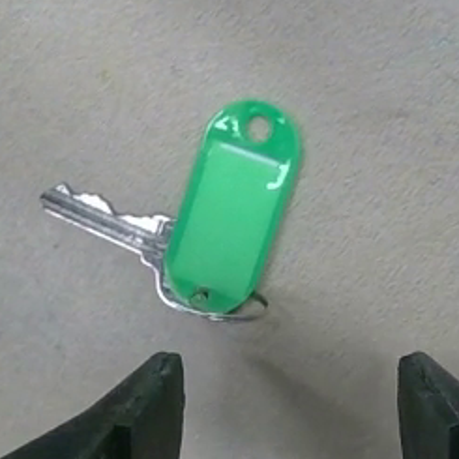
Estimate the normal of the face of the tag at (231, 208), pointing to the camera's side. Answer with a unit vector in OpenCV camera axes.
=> x=-0.23, y=0.02, z=-0.97
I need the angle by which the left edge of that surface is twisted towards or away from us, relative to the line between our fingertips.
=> away by 8°
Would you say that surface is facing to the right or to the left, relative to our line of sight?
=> left
